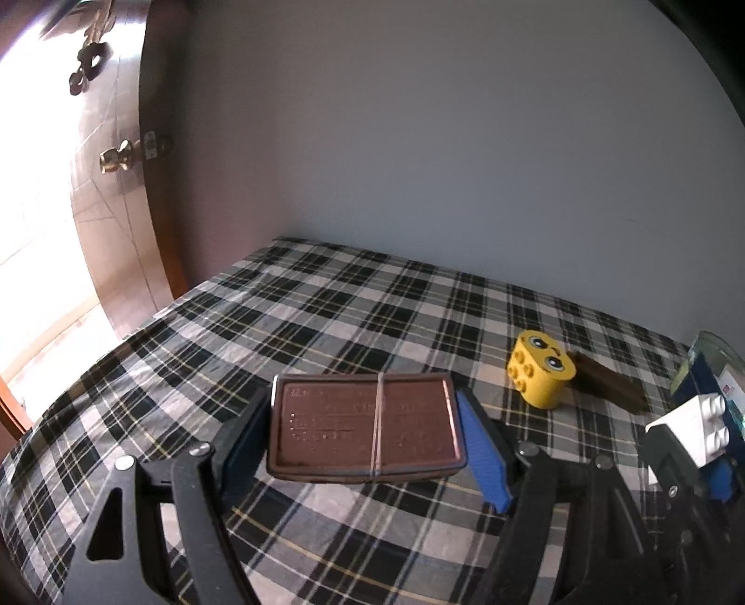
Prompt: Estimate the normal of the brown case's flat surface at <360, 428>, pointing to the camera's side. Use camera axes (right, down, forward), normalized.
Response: (0.06, -0.67, -0.74)

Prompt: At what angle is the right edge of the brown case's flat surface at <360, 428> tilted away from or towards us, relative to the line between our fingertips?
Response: Away from us by 1 deg

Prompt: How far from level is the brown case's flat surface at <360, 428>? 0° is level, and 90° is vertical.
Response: 16 deg

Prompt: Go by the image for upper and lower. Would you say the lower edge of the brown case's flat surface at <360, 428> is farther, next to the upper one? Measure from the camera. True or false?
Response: False

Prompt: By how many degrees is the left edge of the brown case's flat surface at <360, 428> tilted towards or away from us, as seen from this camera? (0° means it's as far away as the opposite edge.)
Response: Towards us by 2 deg

